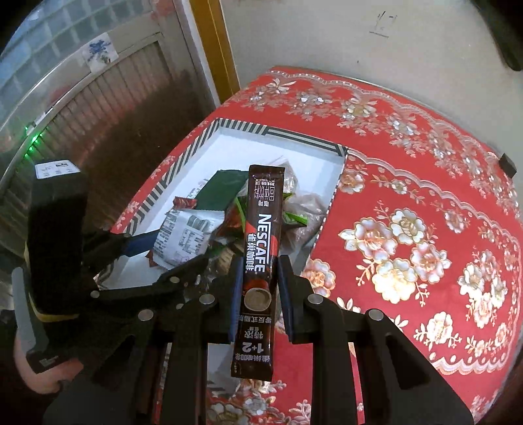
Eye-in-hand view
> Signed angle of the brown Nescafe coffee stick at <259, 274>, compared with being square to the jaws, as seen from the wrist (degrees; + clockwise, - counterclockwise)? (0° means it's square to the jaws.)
5
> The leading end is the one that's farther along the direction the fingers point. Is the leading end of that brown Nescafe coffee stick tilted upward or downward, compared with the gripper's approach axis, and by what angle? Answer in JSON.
{"direction": "up", "degrees": 54}
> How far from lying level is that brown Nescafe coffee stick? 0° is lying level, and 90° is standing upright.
7°.
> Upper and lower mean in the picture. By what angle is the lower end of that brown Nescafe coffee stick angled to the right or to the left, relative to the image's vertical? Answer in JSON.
{"direction": "left", "degrees": 4}
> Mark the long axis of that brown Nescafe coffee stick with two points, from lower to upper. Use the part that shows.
<250, 380> and <267, 165>
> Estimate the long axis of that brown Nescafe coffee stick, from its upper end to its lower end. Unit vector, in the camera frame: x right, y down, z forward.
(-0.07, 0.93, -0.37)
